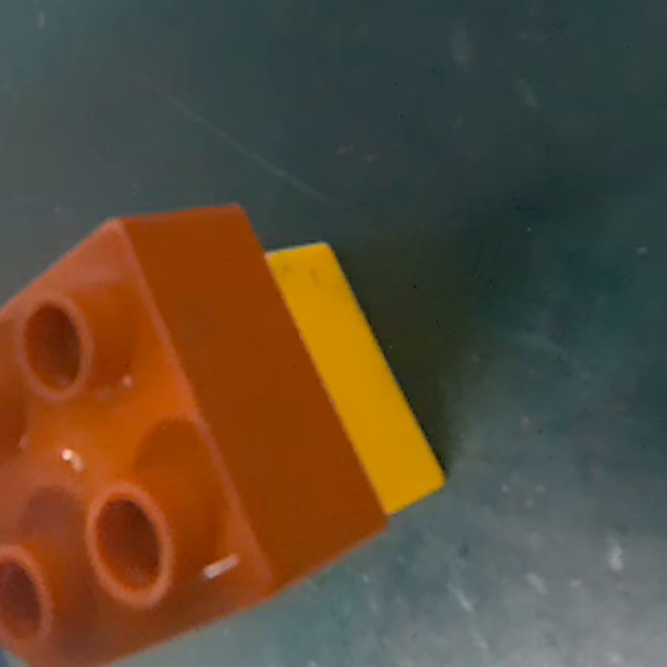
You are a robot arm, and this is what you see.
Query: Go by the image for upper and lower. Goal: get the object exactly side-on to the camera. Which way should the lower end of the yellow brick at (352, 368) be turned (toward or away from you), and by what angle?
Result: Turn it away from me by 4°
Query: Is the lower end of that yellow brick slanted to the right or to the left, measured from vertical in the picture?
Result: Right
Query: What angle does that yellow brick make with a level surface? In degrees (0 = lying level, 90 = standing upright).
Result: 1°
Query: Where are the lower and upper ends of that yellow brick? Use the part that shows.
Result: (417, 501) and (292, 242)
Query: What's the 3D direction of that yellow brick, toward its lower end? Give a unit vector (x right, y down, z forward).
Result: x=0.44, y=0.89, z=-0.10
